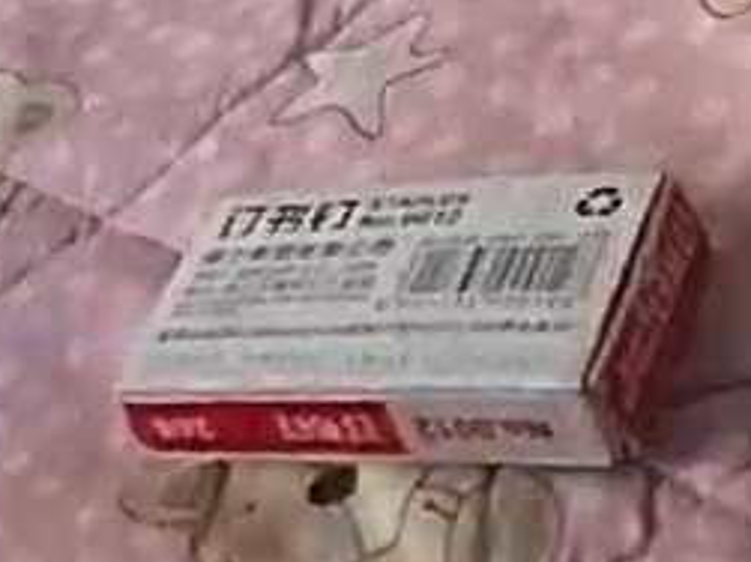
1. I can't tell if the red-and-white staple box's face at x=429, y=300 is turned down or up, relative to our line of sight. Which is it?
up
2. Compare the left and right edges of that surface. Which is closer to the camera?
the right edge
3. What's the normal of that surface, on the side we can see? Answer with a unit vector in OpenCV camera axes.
(-0.38, -0.70, -0.61)
